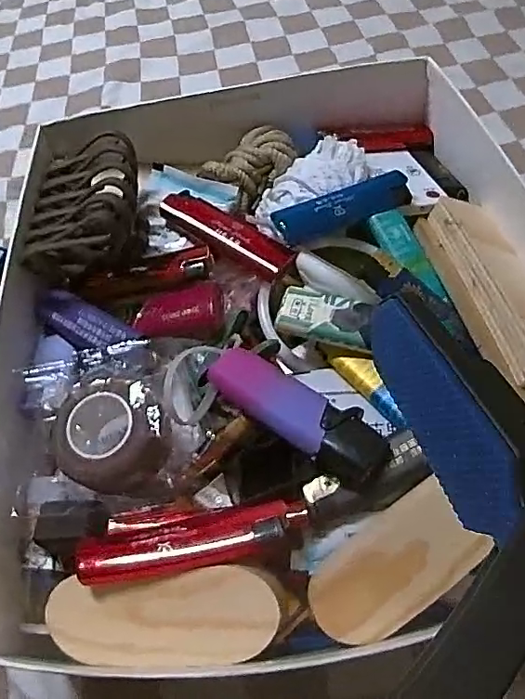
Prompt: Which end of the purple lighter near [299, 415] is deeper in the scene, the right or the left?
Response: the left end

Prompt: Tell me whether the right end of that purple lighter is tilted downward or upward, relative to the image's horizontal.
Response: downward

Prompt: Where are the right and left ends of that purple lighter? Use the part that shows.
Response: [381, 471] and [217, 357]

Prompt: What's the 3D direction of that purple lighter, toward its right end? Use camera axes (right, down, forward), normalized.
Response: (0.75, 0.52, -0.42)

